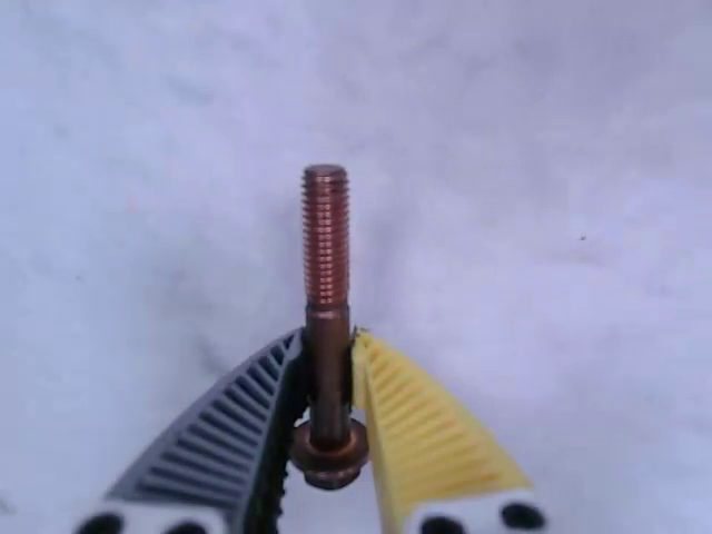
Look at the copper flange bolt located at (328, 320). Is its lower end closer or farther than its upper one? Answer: farther
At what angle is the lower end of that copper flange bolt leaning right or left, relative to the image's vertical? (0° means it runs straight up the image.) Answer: 2° right
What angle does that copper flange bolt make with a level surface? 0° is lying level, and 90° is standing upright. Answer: 2°
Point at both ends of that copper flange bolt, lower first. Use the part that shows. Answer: (334, 489) and (324, 165)
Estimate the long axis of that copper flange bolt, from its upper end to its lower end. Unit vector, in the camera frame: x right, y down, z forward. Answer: (0.01, 0.94, 0.35)
